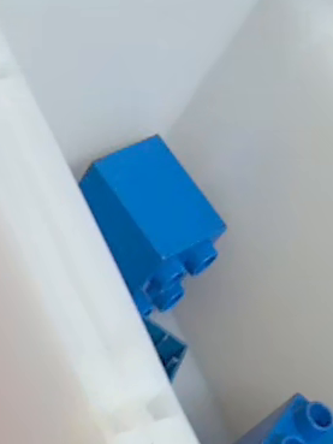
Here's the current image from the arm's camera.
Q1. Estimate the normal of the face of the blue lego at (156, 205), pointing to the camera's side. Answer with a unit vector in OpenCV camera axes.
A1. x=0.49, y=-0.61, z=-0.62

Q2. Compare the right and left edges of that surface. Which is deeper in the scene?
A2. the right edge

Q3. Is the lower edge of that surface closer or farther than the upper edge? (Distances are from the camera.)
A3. closer

